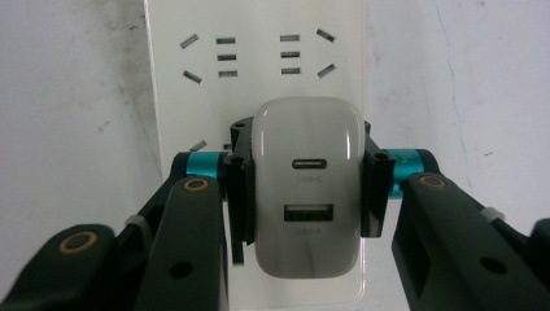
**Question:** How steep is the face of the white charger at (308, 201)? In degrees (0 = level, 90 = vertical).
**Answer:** 1 degree.

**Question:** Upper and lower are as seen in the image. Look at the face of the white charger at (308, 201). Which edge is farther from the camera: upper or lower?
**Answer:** Lower.

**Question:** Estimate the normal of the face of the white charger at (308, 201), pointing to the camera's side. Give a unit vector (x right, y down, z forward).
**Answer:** (0.02, 0.14, -0.99)

